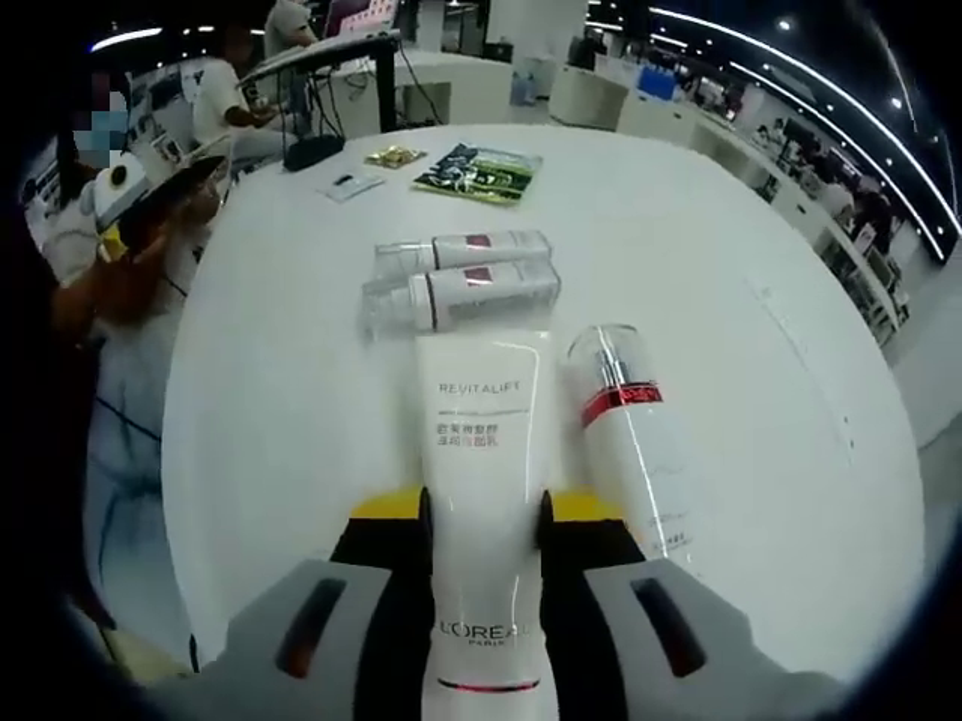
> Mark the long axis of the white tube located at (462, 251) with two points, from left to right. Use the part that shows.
(375, 265) and (550, 242)
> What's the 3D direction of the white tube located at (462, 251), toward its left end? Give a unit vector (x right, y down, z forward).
[-0.97, 0.18, -0.14]
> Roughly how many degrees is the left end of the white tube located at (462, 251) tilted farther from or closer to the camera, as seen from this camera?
Closer to the camera by 9°.
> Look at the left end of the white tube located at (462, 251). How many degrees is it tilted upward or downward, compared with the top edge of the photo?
Downward by 8°.
